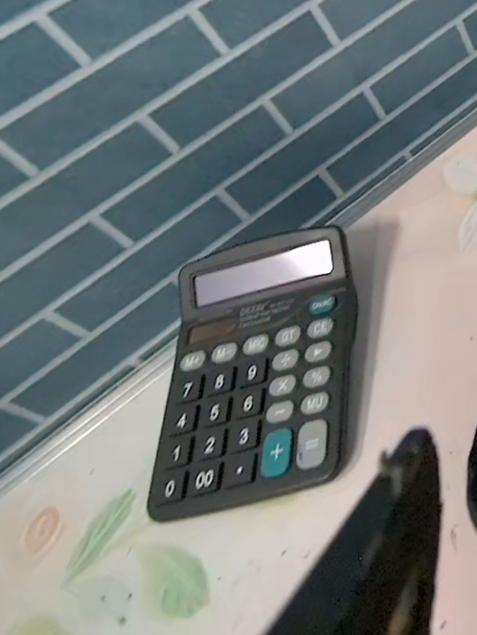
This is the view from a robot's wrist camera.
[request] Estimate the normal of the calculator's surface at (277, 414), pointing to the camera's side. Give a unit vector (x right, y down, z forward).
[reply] (-0.55, -0.33, -0.77)
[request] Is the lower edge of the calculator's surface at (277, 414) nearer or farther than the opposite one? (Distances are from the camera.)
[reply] nearer
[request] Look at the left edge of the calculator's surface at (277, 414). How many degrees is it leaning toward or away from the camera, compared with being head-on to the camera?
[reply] 32° away
